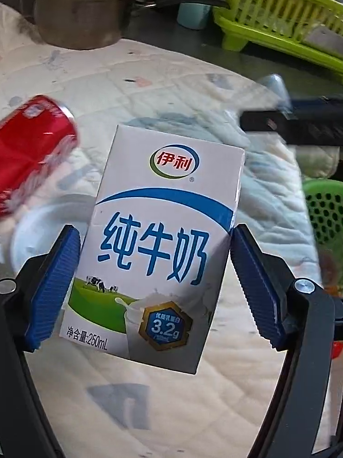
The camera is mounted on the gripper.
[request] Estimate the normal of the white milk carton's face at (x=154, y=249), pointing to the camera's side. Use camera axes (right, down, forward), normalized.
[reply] (0.00, -0.18, -0.98)
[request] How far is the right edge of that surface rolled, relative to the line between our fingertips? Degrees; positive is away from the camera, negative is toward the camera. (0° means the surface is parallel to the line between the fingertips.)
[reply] -4
